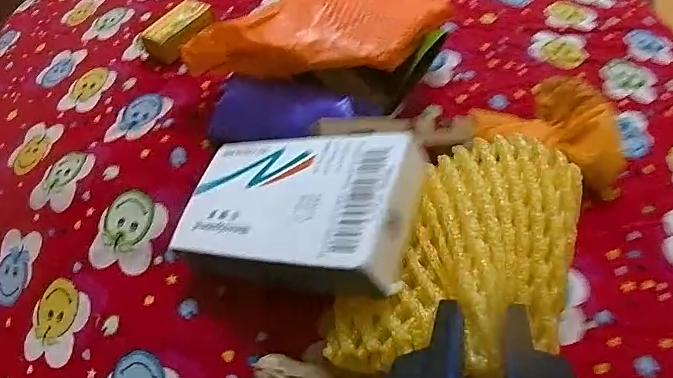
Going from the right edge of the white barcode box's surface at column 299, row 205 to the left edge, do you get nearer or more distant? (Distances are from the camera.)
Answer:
More distant
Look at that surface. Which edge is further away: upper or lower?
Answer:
Upper
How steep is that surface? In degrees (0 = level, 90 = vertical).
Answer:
18 degrees
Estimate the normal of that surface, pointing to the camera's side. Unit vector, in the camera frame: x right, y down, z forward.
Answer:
x=-0.38, y=-0.59, z=-0.72
